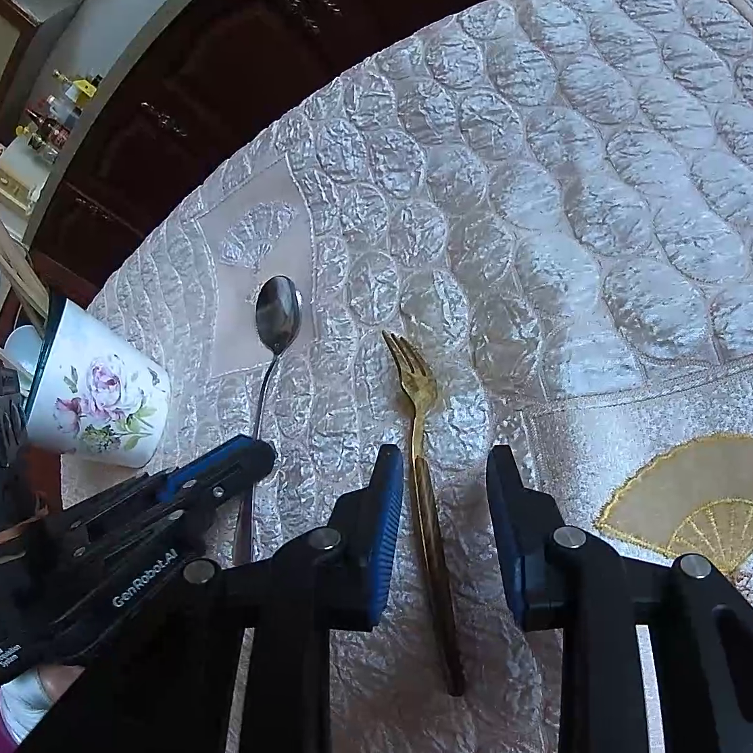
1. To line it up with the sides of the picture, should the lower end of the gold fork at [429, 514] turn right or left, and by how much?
Turn it 7° left
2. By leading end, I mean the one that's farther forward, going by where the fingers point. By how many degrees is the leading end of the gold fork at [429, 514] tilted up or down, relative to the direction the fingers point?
46° up
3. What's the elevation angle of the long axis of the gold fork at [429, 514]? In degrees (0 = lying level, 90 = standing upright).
0°
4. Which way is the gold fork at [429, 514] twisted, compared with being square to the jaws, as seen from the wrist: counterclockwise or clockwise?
Counterclockwise
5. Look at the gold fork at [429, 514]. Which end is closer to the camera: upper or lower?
Lower
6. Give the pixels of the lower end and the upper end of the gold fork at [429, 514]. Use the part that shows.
[453, 696] and [408, 327]
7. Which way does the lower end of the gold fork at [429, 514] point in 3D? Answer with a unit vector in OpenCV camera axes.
(0.05, 0.89, -0.45)
